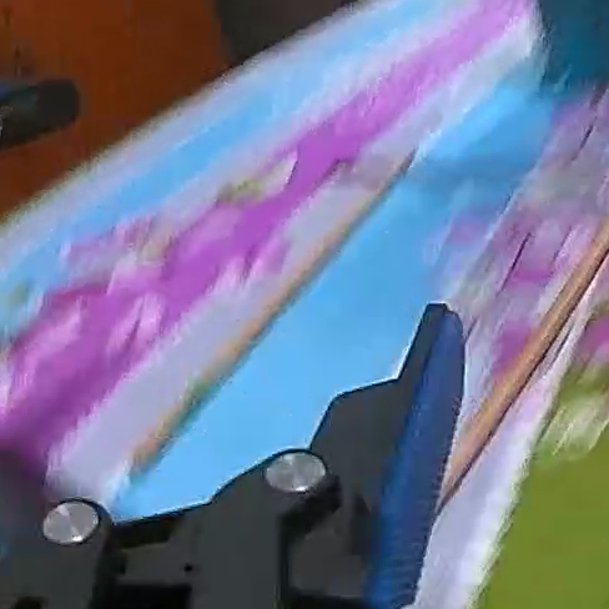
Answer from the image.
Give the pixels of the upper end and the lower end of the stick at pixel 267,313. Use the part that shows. 410,157 and 131,471
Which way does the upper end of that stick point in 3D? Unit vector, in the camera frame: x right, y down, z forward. x=0.51, y=-0.58, z=0.63
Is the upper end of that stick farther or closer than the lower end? farther
